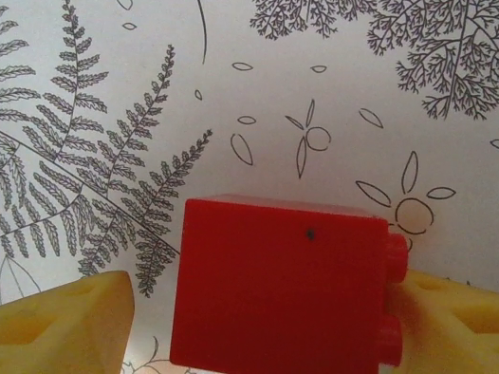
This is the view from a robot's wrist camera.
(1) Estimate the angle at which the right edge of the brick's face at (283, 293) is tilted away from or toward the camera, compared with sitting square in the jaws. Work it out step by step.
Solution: Normal (right, down, forward): [-0.11, 0.01, -0.99]
Line between the fingertips: [1.00, -0.02, 0.00]
Result: 7° toward
